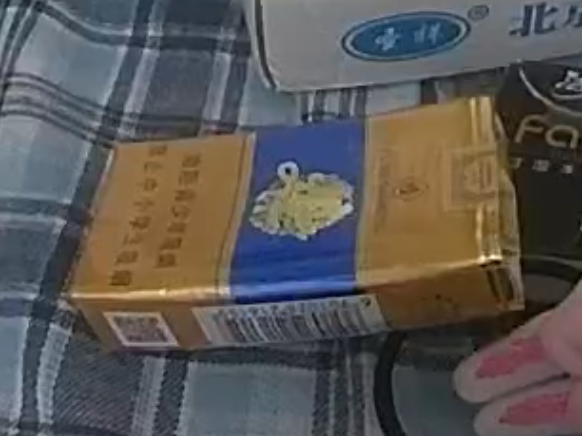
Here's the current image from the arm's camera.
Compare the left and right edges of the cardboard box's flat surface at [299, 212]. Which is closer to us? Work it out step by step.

Normal (right, down, forward): (-0.25, -0.67, -0.69)
Result: the right edge

